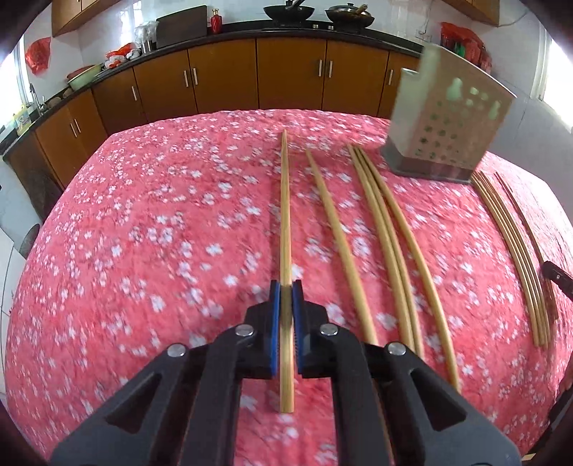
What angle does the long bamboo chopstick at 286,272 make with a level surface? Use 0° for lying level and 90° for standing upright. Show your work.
Ends: upper 284,129; lower 287,412
Axis, lower to upper (right, down, forward): [-0.01, -0.79, 0.61]
Up: [0.02, -0.60, -0.80]
Result: 1 degree.
